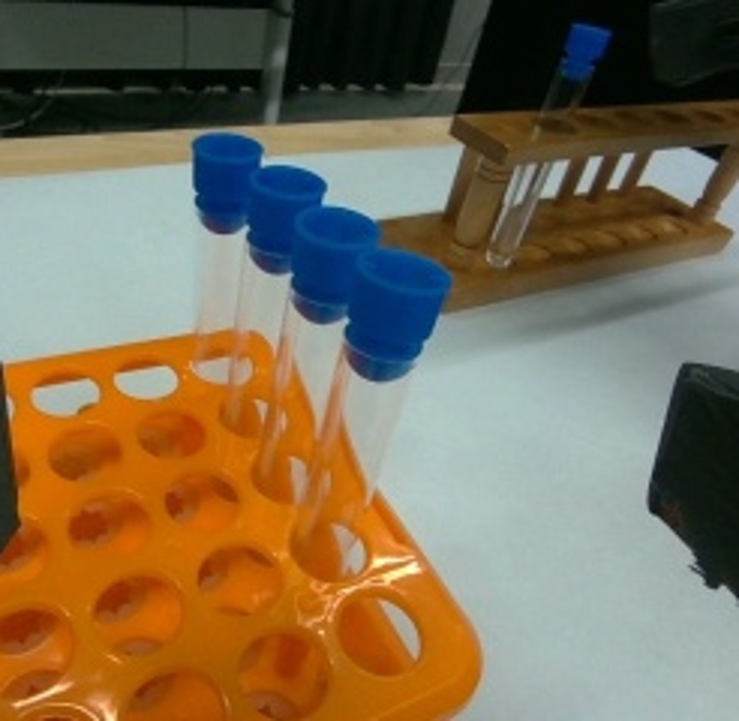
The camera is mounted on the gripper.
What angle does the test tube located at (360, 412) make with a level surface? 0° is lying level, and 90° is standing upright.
89 degrees

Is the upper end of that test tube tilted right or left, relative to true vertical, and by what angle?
1 degree left

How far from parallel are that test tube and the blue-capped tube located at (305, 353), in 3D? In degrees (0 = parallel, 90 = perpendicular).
3 degrees

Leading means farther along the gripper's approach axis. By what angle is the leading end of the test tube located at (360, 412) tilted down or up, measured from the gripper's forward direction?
66 degrees down

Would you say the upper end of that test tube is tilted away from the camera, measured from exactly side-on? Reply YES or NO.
NO

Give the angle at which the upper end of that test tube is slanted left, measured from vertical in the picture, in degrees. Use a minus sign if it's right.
-17

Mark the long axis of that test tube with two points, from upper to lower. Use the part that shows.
(410, 253) and (310, 574)

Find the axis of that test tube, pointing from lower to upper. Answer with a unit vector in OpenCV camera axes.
[0.22, -0.74, -0.63]

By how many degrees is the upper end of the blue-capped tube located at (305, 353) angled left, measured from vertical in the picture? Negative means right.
-15

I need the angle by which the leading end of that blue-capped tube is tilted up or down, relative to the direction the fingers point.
67 degrees down

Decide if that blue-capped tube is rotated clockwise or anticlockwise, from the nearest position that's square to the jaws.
Clockwise

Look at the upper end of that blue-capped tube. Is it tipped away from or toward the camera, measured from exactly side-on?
Toward

